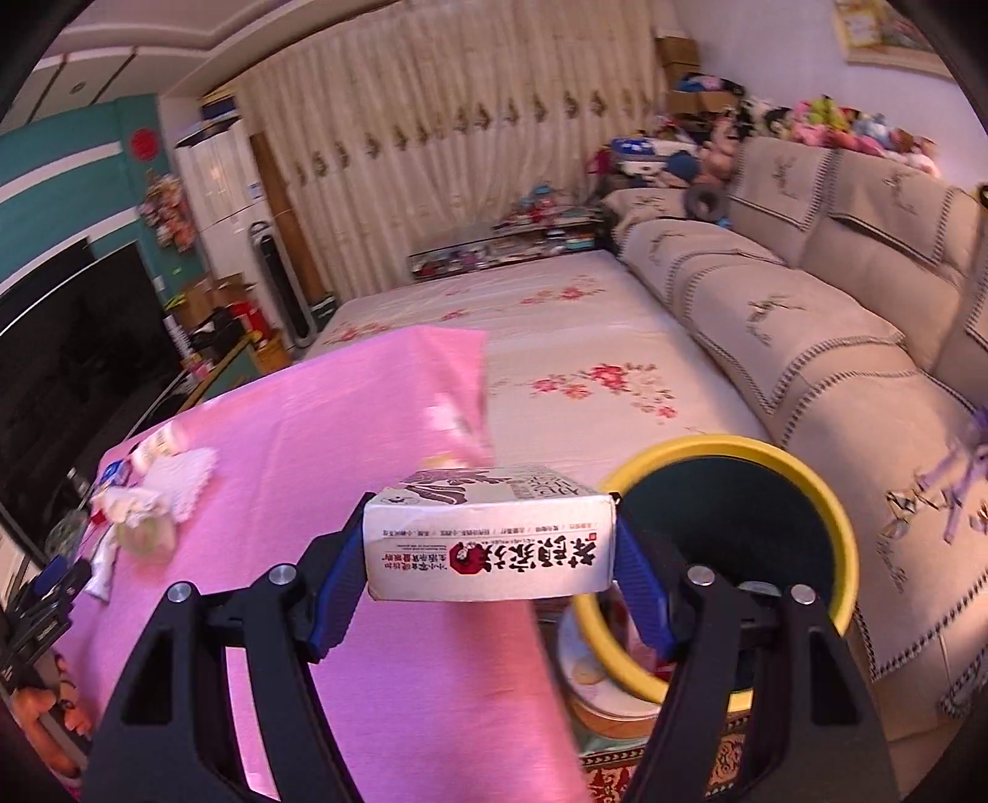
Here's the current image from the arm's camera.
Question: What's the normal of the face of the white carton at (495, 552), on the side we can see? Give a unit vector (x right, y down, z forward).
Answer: (0.03, -0.16, -0.99)

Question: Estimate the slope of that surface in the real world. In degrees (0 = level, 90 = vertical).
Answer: 43°

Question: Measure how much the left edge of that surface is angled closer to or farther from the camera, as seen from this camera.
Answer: 2° closer

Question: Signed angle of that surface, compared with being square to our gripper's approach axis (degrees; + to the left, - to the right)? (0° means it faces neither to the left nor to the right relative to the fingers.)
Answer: -1

